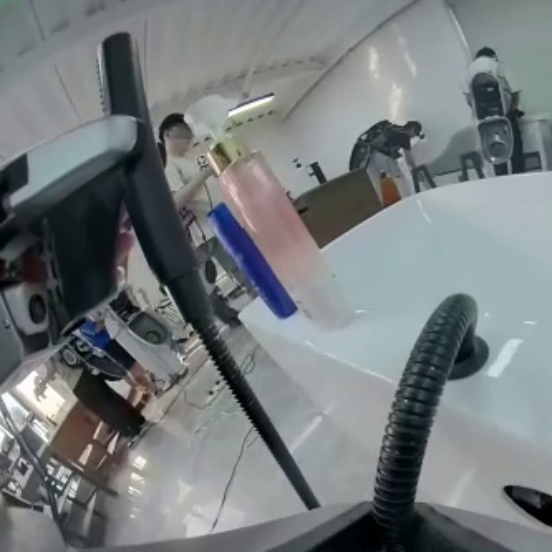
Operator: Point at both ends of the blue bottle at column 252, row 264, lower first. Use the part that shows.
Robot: column 289, row 316 and column 213, row 207
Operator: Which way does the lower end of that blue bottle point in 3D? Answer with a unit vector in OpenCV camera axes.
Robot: x=0.56, y=0.82, z=0.12
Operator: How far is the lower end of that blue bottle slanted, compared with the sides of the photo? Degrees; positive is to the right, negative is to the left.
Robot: 35
